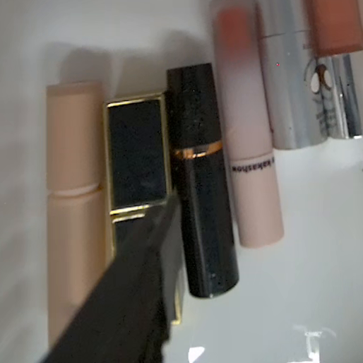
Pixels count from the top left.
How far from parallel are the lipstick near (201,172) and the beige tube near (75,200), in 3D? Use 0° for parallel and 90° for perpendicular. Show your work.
Ends: lower (214,296); upper (189,66)
Axis, upper to lower (right, down, forward): x=0.15, y=0.97, z=0.19
Other ends: upper (76,83); lower (73,338)
Other axis, lower to upper: x=-0.06, y=-0.97, z=-0.23
Result: 6°
